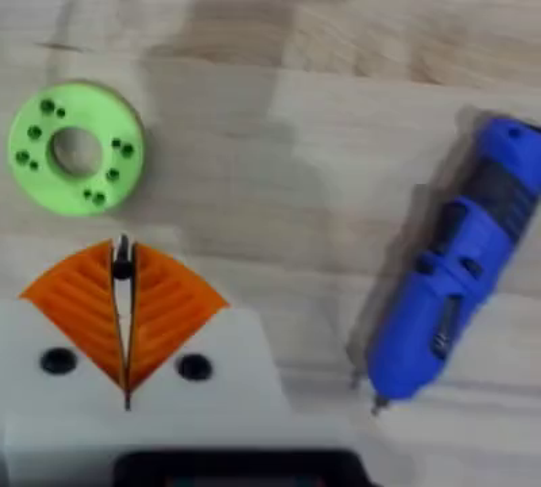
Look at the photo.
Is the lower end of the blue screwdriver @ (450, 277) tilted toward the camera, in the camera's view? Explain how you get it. Ends: lower (375, 414); upper (534, 123)
Axis, upper to lower (right, down, forward): x=-0.33, y=0.90, z=0.29
Result: Nope
